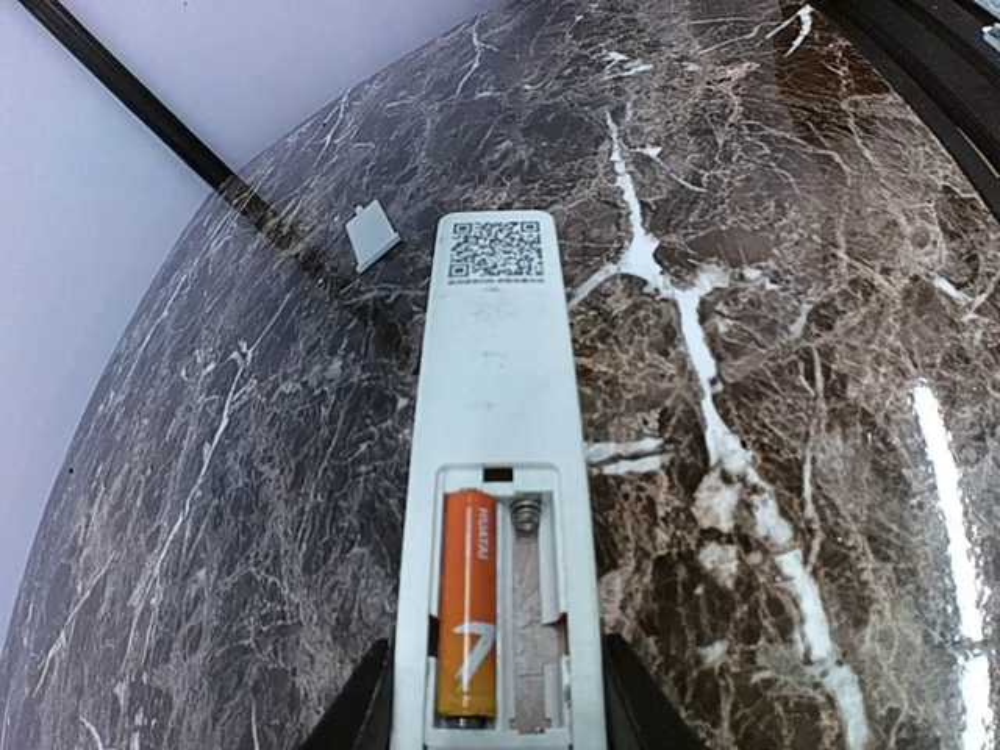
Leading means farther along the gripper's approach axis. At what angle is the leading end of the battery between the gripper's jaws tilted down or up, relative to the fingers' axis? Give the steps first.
Ends: upper <469, 491>; lower <464, 727>
Axis, lower to upper (right, down, forward): (-0.01, -0.79, 0.62)
Fingers: (-0.02, -0.40, 0.92)
Result: up by 28 degrees

